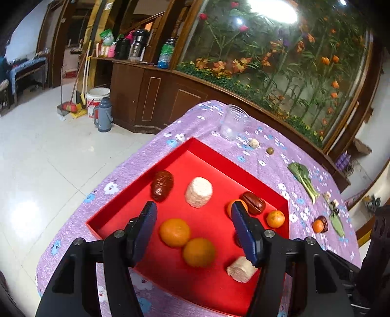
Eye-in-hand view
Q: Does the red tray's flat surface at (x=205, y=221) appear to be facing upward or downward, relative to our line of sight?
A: Upward.
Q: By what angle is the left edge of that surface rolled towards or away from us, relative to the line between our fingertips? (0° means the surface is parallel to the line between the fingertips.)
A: Towards us by 21 degrees.
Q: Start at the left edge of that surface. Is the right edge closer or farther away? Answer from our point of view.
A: Farther away.
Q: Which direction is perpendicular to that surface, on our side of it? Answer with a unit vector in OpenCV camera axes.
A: [0.38, -0.71, -0.59]
